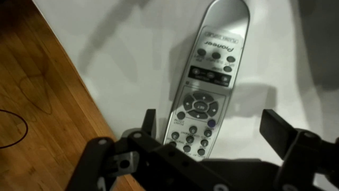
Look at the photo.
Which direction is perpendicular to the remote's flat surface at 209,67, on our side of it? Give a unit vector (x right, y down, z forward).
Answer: x=-0.12, y=0.19, z=-0.97
